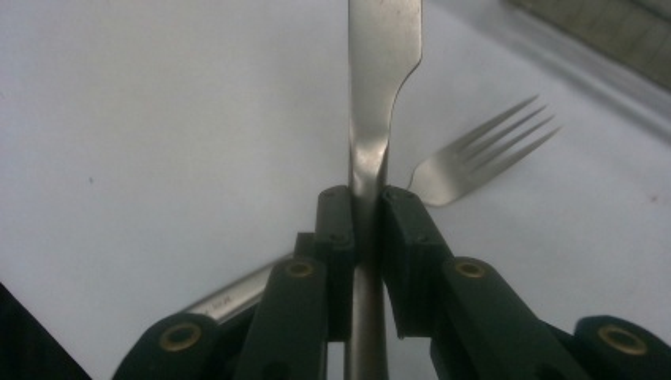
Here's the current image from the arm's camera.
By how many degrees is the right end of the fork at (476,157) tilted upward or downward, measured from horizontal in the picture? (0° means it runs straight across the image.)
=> up by 30 deg
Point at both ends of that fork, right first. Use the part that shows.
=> (552,115) and (412,194)
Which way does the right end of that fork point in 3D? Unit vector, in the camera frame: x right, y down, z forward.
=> [0.87, -0.49, 0.06]
